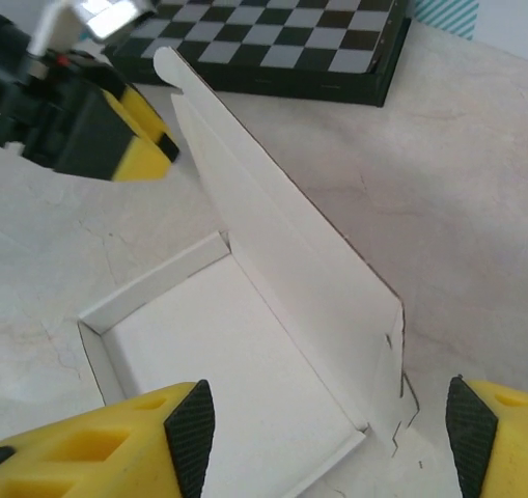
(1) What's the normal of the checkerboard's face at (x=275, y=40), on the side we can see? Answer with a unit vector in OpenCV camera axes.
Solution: (-0.24, -0.53, -0.81)
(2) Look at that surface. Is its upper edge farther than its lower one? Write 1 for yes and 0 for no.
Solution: 1
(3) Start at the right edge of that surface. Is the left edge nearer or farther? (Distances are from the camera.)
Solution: Farther.
